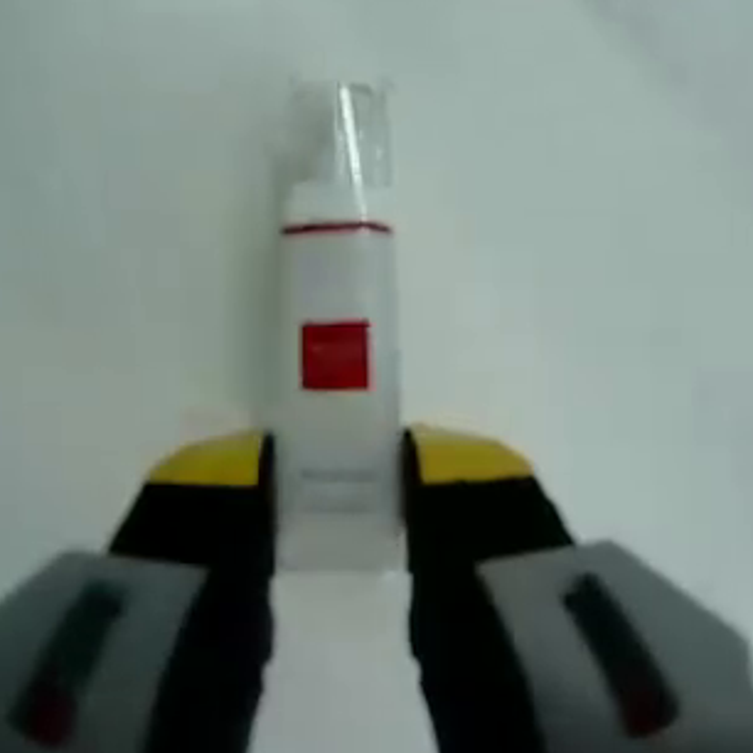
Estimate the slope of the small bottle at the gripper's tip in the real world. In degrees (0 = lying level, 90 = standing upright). 3°
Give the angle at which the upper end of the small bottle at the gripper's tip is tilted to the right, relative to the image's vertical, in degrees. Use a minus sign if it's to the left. 1
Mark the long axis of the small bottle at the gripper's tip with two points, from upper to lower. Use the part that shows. [344, 84] and [332, 570]
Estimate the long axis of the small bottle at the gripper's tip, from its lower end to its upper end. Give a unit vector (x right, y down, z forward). x=0.01, y=-1.00, z=0.05
